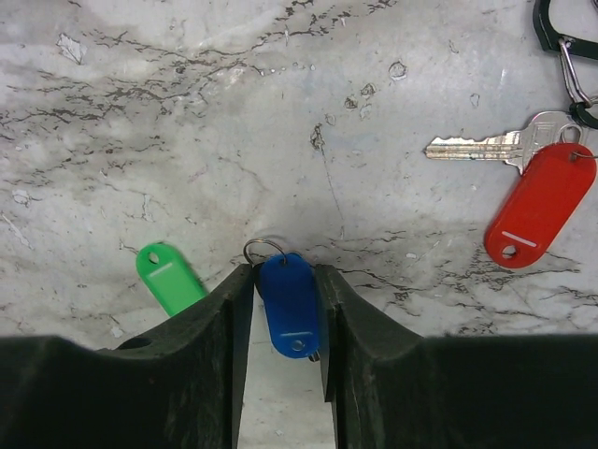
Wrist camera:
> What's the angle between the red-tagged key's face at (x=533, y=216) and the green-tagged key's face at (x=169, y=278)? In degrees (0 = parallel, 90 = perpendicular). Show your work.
Normal (right, down, forward): x=-0.19, y=0.33, z=-0.92
Other normal: x=-0.19, y=0.27, z=-0.94
Result: 4°
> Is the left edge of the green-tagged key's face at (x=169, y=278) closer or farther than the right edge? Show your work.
Normal (right, down, forward): x=-0.19, y=0.27, z=-0.94
Result: farther
